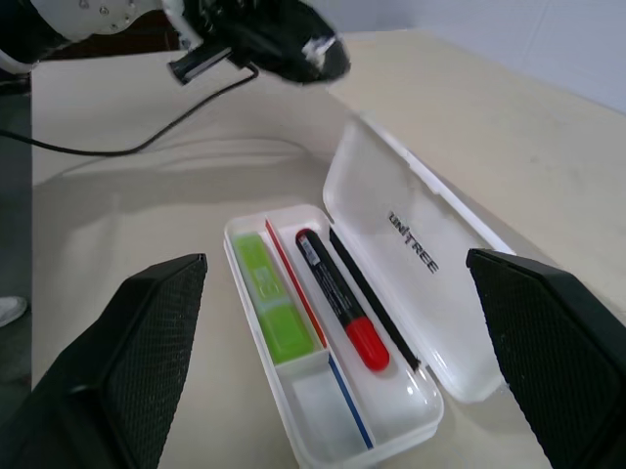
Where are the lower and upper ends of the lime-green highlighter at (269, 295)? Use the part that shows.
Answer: (296, 359) and (243, 234)
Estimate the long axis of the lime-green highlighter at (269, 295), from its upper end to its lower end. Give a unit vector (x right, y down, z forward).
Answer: [0.38, 0.61, -0.69]
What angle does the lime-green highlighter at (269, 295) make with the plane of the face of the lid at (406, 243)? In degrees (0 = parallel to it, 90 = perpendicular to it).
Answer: 1 degree
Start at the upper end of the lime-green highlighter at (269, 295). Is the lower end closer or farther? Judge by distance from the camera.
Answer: Closer
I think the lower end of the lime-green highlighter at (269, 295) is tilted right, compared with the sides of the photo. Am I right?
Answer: Yep
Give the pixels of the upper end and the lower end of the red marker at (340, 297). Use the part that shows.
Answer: (300, 231) and (384, 369)
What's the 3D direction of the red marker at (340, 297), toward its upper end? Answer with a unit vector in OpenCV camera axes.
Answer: [-0.40, -0.64, 0.66]
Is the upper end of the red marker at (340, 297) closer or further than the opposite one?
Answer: Further
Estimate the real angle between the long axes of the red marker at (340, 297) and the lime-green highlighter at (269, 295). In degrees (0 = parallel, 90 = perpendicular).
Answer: 3 degrees
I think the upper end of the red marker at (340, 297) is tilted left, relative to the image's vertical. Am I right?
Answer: Yep
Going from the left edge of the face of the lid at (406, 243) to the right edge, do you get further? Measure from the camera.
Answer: Nope
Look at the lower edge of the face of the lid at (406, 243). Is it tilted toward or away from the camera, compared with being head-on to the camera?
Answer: Away
